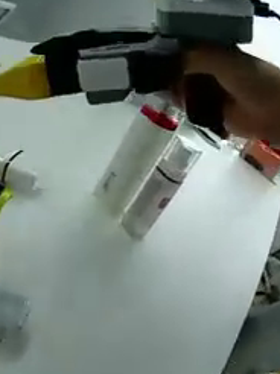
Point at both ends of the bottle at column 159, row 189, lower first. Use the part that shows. column 127, row 233 and column 190, row 145
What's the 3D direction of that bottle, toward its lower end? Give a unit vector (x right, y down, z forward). (-0.53, 0.77, 0.35)
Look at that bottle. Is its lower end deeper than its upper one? yes
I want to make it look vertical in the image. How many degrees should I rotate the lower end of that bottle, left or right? turn it 35° right
